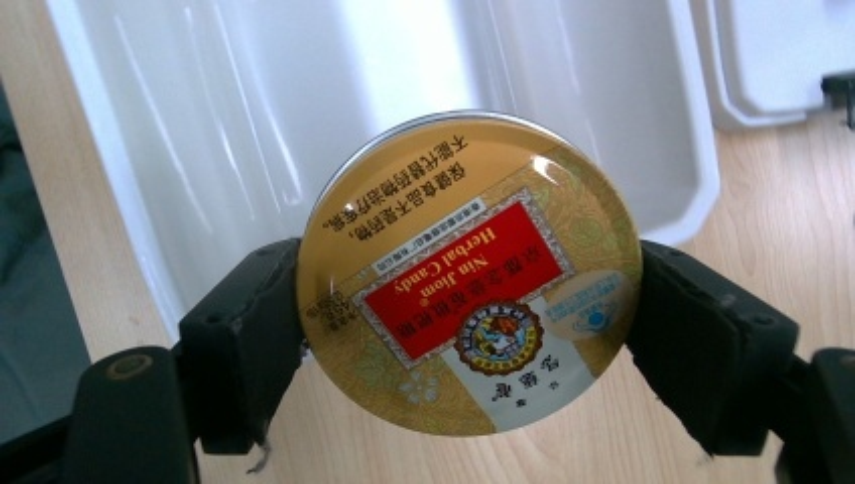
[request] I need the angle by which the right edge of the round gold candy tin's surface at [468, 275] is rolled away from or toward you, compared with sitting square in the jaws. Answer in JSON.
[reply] {"direction": "away", "degrees": 1}
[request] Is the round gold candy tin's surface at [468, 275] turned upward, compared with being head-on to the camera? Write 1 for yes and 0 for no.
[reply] 0
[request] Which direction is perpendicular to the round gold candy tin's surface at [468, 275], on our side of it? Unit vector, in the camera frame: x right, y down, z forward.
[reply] x=0.02, y=0.26, z=-0.96
